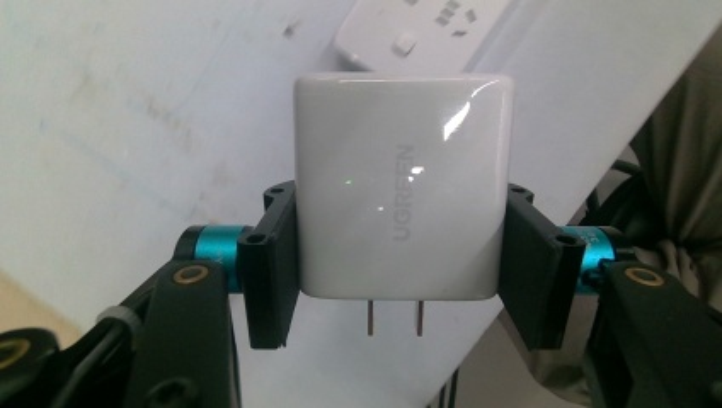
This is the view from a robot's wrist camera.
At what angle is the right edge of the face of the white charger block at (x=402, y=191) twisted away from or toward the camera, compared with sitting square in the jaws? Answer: toward by 2°
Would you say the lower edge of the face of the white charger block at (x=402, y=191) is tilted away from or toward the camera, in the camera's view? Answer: away
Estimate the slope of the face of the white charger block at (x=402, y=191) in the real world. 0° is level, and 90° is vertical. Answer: 9°
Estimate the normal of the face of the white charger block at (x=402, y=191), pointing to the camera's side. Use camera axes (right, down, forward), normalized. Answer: (-0.03, 0.22, -0.98)
